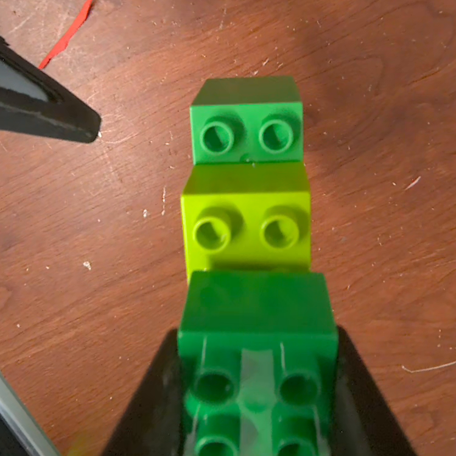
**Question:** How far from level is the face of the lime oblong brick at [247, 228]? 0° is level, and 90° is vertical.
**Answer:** 10 degrees.

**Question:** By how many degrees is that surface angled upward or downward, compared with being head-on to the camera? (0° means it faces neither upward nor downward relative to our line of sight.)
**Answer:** 22 degrees downward.

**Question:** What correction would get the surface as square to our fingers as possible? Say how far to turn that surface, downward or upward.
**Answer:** Turn it 18 degrees downward.

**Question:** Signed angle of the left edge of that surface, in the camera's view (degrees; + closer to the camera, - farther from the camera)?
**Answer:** -5

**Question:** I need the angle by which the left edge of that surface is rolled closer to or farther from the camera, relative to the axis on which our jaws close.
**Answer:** 3 degrees farther from the camera.

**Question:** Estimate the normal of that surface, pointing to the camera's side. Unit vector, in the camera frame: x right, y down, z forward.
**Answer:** [-0.13, 0.38, -0.92]

